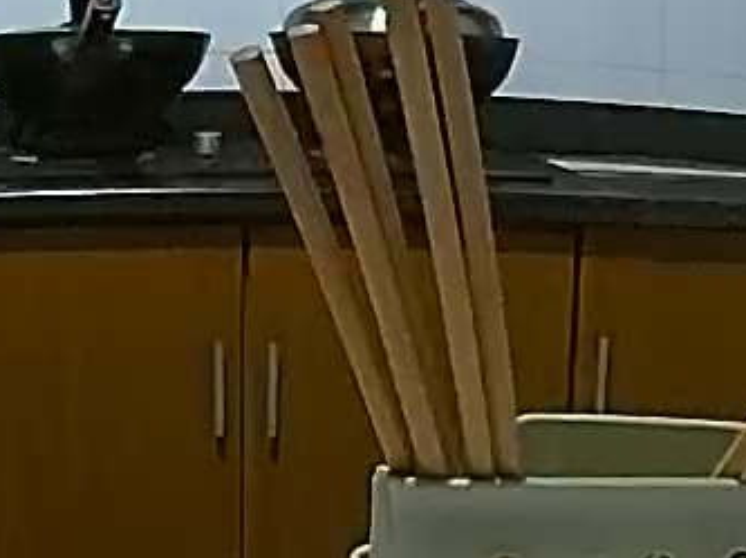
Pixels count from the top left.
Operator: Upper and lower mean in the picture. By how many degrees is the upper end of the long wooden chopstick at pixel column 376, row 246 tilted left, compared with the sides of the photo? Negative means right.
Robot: 14
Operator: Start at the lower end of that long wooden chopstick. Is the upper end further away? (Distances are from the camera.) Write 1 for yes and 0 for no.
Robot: 0
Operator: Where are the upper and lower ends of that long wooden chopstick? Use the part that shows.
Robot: column 318, row 22 and column 430, row 473
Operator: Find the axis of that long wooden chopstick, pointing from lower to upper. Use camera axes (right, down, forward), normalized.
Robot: [-0.20, -0.84, -0.50]
